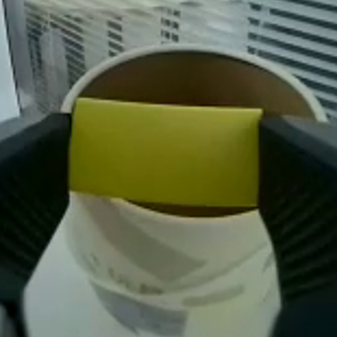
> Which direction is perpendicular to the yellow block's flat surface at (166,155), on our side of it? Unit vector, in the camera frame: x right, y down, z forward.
(-0.03, 0.26, -0.97)
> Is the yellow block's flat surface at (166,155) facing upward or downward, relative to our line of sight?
Down.
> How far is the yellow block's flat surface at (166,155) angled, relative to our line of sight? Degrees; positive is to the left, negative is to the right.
2
